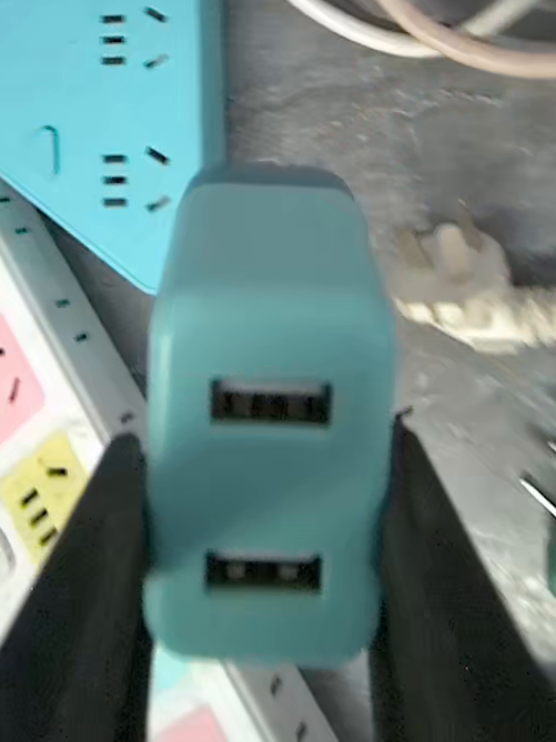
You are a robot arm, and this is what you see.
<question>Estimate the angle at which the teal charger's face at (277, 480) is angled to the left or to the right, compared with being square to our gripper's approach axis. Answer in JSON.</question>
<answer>{"direction": "left", "degrees": 4}</answer>
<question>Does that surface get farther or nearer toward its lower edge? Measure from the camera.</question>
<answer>Farther.</answer>
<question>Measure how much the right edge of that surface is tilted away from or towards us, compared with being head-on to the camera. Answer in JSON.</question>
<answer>{"direction": "towards", "degrees": 2}</answer>
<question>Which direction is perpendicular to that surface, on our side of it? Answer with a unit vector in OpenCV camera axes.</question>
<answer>x=-0.03, y=0.42, z=-0.91</answer>
